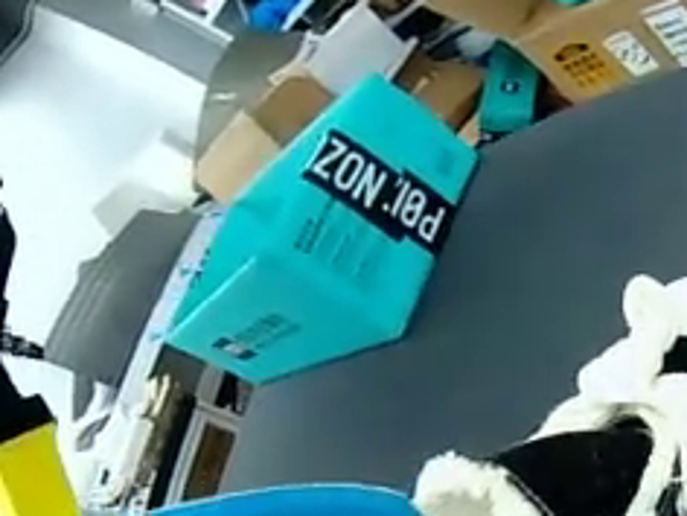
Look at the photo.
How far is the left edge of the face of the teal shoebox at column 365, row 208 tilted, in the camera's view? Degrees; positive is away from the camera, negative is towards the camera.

-33

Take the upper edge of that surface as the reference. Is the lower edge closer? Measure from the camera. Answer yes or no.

Yes

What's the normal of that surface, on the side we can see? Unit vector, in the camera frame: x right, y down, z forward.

x=0.49, y=-0.26, z=-0.83

